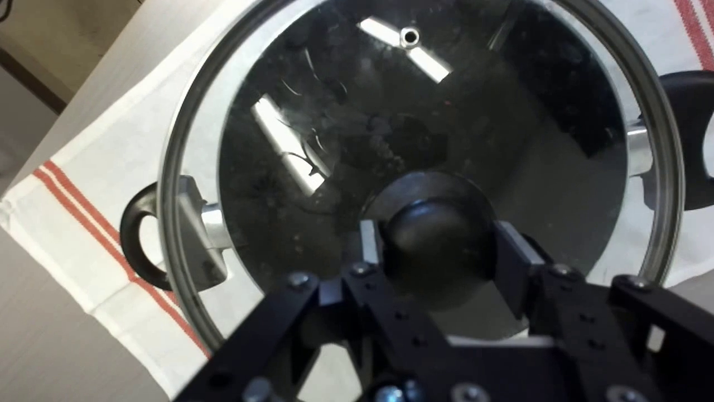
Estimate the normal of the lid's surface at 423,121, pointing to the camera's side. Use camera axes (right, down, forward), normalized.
(-0.01, 0.20, -0.98)
